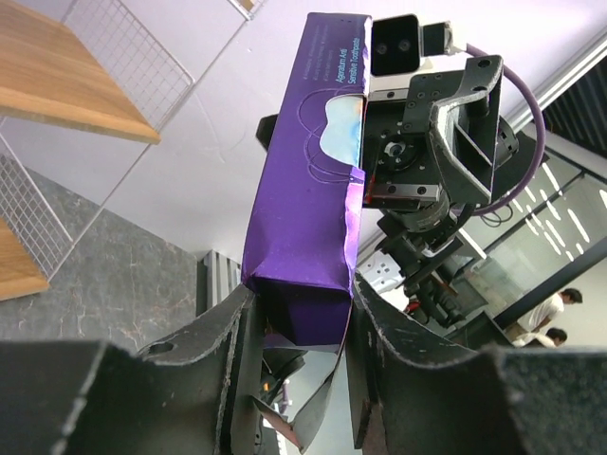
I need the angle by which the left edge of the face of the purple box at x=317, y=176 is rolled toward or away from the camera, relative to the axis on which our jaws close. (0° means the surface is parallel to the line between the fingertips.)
0°
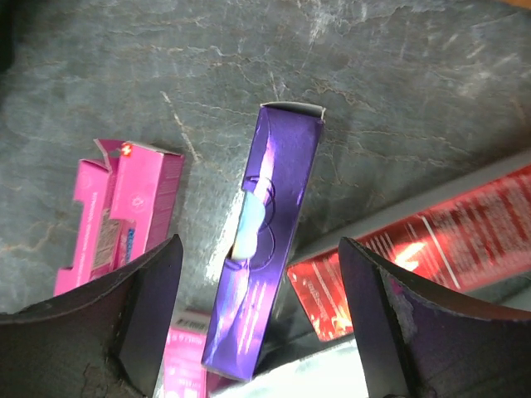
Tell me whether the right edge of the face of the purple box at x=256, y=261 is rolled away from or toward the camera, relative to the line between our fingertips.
Toward
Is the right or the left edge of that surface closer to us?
Right
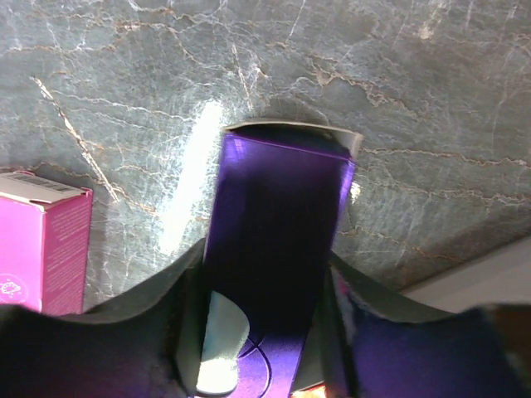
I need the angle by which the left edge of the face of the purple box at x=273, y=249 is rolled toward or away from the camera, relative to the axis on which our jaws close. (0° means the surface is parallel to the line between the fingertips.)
Away by 5°
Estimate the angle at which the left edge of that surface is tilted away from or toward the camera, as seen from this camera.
Away by 3°
